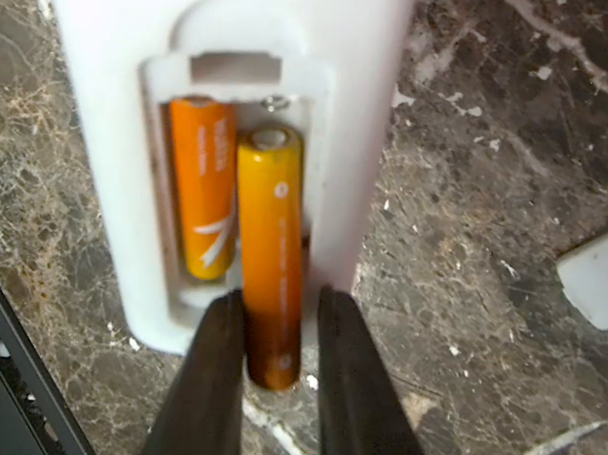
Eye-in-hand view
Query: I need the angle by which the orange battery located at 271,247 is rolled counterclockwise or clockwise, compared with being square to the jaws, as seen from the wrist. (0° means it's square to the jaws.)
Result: 1° CCW
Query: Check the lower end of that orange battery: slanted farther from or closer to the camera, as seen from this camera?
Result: farther
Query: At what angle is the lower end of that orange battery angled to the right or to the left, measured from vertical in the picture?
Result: 1° right
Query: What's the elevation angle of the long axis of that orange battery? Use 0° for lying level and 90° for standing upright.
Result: 14°
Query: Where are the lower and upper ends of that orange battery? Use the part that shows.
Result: 274,390 and 268,126
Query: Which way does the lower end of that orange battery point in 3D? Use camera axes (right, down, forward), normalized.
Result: (-0.01, 0.79, 0.61)
